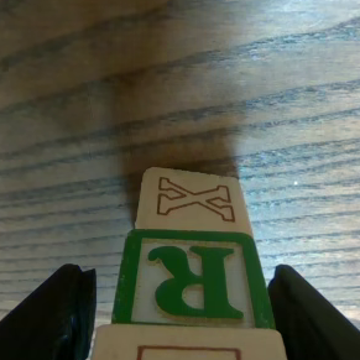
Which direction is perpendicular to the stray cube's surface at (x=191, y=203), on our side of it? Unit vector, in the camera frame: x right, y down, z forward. [0.10, -0.87, -0.49]
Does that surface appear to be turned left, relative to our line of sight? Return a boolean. false
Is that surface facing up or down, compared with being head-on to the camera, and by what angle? up by 58 degrees
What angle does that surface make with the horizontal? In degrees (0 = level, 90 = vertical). 87 degrees
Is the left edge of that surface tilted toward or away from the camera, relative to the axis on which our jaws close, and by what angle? toward the camera by 4 degrees
